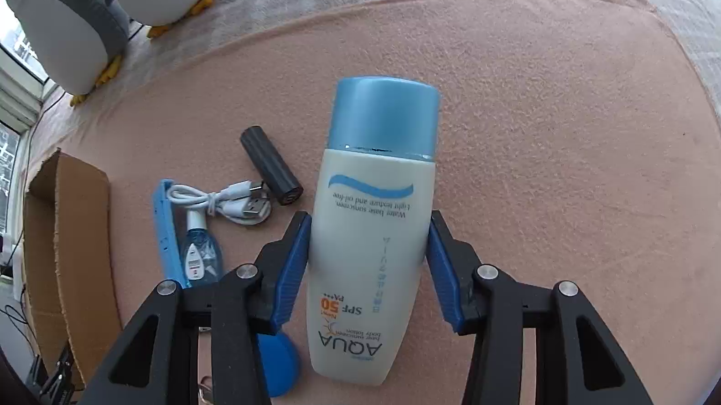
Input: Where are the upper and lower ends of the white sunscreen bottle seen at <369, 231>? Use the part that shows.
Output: <392, 78> and <343, 381>
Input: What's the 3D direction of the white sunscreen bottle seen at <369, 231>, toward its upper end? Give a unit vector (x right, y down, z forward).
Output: [0.15, -0.98, -0.12]
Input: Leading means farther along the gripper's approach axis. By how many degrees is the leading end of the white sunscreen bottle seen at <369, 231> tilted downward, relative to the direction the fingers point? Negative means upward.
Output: -70
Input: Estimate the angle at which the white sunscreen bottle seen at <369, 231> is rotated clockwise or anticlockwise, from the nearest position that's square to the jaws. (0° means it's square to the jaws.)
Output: Clockwise by 9 degrees
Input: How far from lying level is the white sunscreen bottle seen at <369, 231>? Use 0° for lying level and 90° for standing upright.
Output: 16 degrees
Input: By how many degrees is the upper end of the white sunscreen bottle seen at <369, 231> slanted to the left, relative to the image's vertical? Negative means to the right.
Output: -9
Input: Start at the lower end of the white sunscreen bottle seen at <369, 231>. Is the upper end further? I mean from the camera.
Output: No
